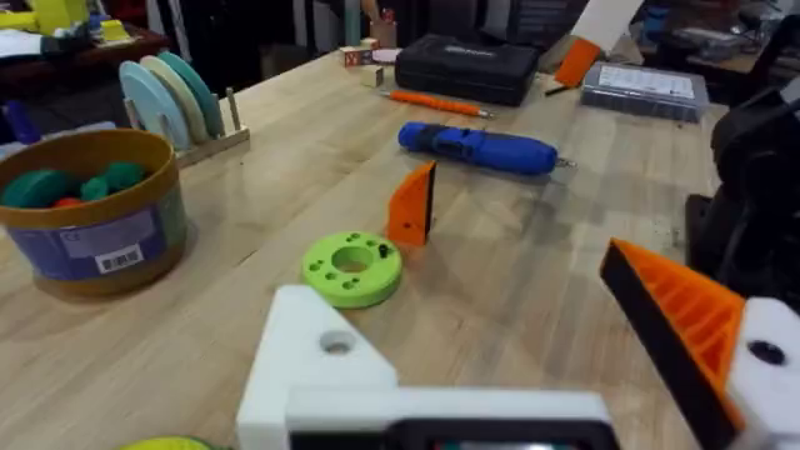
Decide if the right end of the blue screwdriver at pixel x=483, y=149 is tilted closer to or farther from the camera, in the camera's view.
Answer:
closer
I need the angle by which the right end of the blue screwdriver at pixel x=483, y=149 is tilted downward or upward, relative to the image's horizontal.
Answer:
10 degrees down
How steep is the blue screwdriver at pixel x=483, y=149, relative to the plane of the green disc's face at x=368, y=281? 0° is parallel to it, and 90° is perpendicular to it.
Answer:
1 degree
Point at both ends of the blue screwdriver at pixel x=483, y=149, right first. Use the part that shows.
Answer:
x=573, y=166 and x=399, y=134
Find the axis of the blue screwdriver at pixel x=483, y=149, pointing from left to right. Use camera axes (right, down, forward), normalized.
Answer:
(0.91, 0.23, -0.33)
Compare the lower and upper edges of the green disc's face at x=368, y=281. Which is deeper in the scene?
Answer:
upper
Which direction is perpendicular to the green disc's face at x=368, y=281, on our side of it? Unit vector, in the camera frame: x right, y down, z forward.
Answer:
(0.01, -0.80, -0.60)
